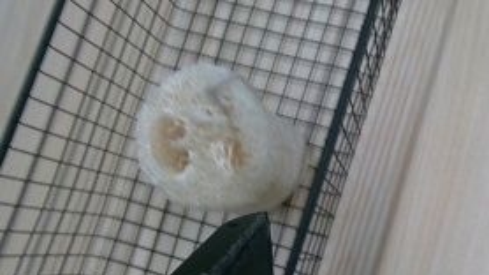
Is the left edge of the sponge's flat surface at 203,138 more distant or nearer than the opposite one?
More distant.
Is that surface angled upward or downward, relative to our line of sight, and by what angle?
Downward by 1°.
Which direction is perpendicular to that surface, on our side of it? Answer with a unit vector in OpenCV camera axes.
x=-0.46, y=0.01, z=-0.89
